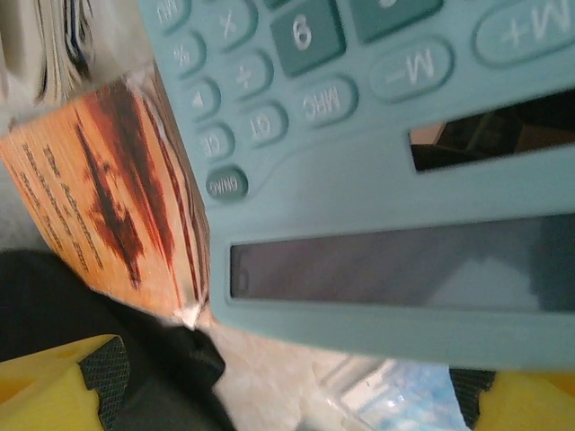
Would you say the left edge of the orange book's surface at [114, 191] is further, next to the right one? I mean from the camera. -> yes
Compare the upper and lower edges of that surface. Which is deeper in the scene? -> lower
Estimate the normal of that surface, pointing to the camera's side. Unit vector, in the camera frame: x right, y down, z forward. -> x=-0.57, y=0.36, z=-0.74
